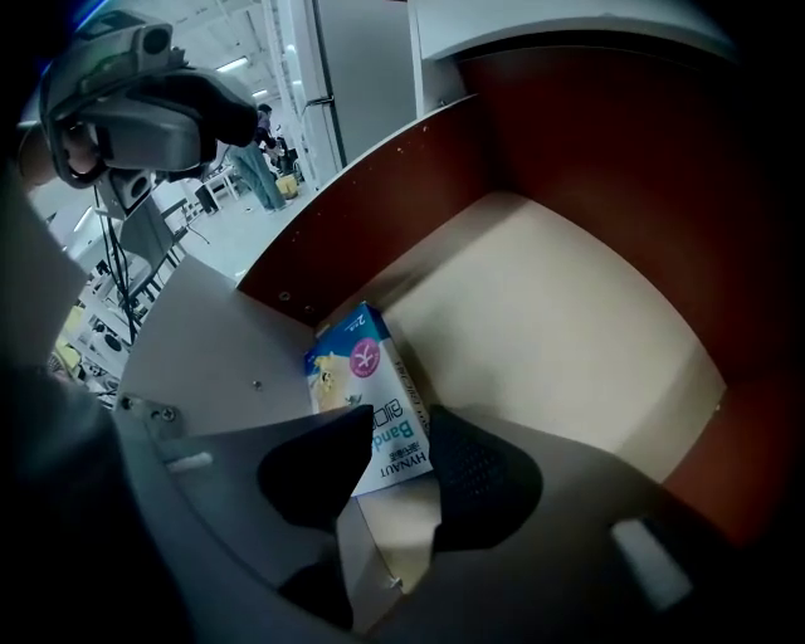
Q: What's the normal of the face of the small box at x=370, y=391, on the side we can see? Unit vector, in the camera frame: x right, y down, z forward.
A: (-0.46, -0.34, -0.82)
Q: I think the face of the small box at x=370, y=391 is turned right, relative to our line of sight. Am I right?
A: No.
